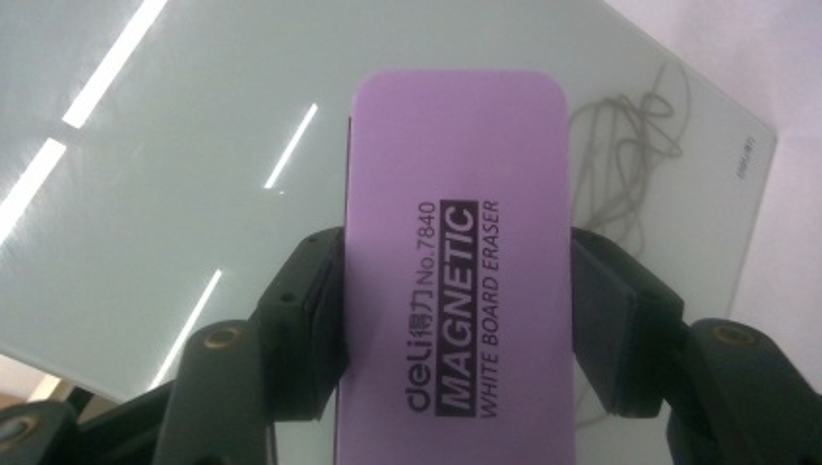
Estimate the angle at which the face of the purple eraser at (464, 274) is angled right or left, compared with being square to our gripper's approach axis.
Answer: 2 degrees left
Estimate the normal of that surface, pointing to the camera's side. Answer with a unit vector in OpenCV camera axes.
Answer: (-0.03, -0.14, -0.99)
